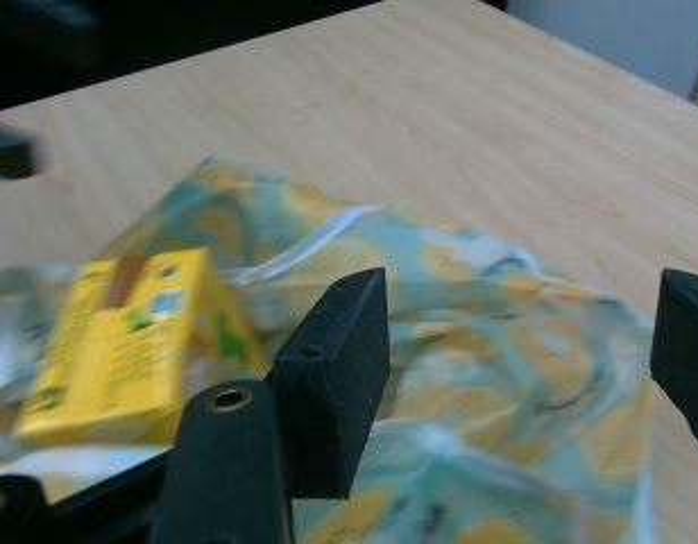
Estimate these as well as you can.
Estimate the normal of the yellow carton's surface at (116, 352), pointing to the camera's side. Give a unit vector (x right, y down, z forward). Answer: [-0.16, -0.65, -0.74]
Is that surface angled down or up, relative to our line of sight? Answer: Up
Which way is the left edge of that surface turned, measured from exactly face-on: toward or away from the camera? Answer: Away
